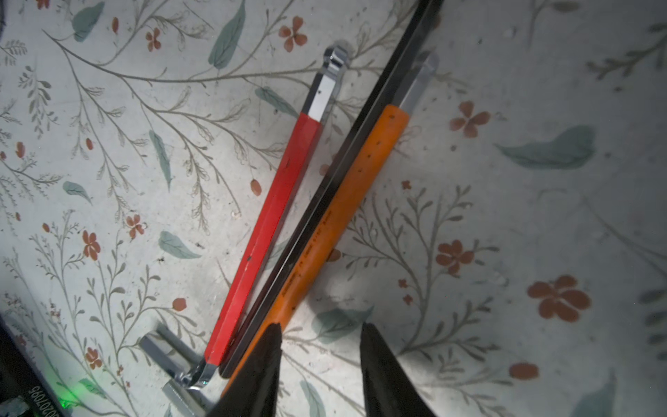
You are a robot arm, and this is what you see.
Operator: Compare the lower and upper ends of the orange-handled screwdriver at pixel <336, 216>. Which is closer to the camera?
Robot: The upper end.
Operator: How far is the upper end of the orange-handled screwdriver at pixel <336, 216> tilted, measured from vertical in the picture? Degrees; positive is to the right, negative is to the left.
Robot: 31
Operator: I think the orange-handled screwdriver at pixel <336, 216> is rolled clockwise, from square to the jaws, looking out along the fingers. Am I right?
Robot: Yes.
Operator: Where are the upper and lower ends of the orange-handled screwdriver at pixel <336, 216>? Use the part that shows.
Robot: <434, 53> and <236, 382>
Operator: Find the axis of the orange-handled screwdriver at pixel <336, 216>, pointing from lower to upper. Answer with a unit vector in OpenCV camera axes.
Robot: [0.52, -0.83, -0.21]
